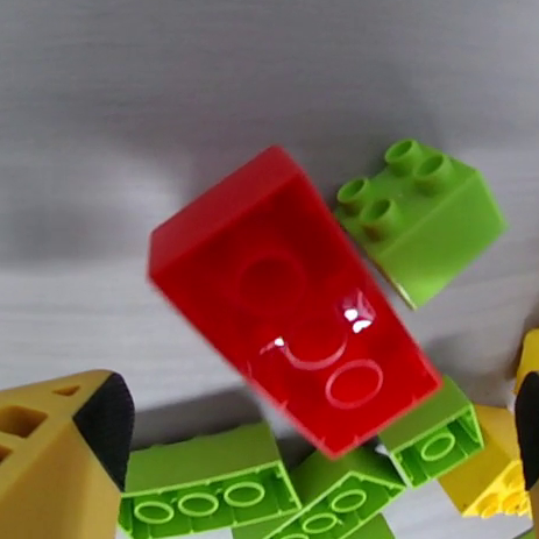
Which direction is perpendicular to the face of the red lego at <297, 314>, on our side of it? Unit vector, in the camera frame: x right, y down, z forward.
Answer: x=0.21, y=0.40, z=-0.89
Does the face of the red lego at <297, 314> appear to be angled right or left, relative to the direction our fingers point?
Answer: right
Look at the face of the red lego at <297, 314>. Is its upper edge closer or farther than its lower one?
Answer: closer
